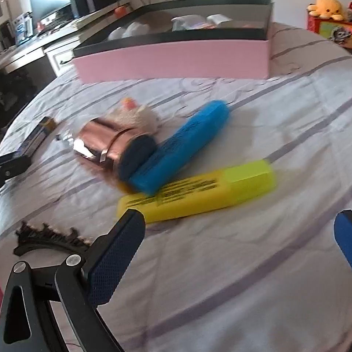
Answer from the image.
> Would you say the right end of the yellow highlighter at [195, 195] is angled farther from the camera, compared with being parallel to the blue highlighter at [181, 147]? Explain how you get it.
Ends: right [274, 173]; left [116, 215]
Axis, left to right (right, down, forward): x=0.95, y=-0.26, z=-0.19
Other ends: right [226, 104]; left [137, 192]
Other axis, left to right: x=0.61, y=-0.67, z=0.42
Result: no
